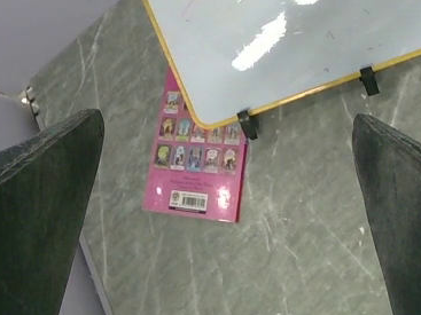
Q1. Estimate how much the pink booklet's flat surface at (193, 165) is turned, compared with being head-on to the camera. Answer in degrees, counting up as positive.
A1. 9

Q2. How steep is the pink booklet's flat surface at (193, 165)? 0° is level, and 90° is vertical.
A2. 1 deg.

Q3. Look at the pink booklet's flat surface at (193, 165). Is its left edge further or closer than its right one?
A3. Further.

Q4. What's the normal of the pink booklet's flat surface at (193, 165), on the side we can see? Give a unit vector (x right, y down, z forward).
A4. [-0.45, -0.15, -0.88]

